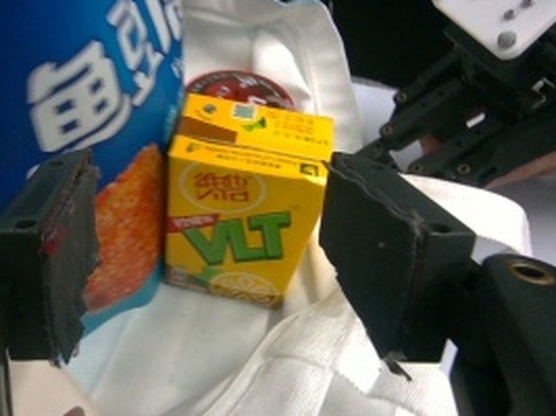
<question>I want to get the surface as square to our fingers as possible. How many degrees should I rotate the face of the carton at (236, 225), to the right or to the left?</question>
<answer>turn it to the right by 16 degrees</answer>
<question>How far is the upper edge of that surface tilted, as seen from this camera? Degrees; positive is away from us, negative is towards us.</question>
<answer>-52</answer>
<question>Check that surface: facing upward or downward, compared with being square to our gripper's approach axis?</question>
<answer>downward</answer>
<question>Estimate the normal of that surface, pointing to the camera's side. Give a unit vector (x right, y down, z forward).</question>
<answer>x=-0.08, y=0.75, z=-0.65</answer>
